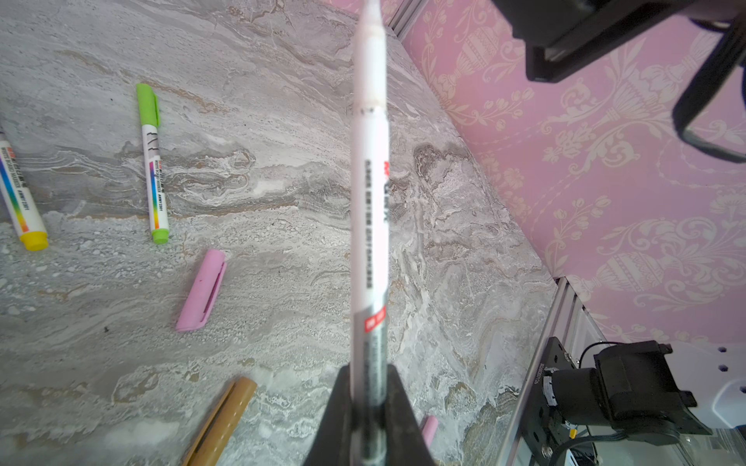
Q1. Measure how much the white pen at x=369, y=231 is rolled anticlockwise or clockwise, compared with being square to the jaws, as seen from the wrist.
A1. clockwise by 1 degree

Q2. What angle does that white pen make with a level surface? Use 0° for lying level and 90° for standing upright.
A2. 31 degrees

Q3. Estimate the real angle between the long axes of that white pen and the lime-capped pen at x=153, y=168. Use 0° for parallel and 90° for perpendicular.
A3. 32 degrees

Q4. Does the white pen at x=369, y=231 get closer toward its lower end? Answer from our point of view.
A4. nope

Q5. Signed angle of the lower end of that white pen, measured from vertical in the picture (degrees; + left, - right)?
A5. 1

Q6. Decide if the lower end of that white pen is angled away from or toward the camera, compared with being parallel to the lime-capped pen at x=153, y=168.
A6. away

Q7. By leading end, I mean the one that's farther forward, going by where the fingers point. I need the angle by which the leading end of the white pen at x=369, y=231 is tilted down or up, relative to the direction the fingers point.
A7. up by 69 degrees

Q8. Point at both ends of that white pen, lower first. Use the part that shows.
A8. x=367, y=465 and x=371, y=0

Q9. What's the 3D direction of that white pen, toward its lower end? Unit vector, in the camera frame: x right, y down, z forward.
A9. x=-0.01, y=0.99, z=0.12

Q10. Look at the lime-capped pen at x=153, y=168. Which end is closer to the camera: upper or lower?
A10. lower

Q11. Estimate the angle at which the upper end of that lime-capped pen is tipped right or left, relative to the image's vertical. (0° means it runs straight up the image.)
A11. left by 5 degrees

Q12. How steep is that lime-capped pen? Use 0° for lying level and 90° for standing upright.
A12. 1 degree

